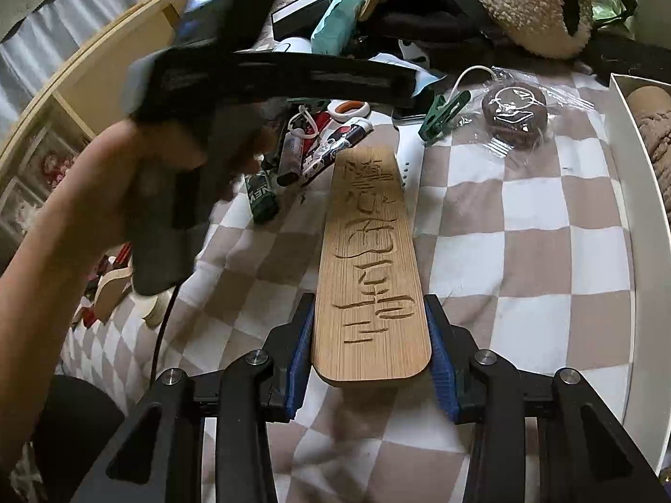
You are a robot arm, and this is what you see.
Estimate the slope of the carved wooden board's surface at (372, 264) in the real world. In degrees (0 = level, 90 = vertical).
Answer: 17°
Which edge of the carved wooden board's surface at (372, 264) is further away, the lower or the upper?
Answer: The upper edge
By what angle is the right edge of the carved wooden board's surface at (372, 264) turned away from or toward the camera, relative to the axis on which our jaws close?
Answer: Toward the camera by 4°
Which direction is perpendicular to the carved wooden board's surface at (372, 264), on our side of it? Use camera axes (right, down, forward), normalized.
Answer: [-0.15, -0.64, -0.75]
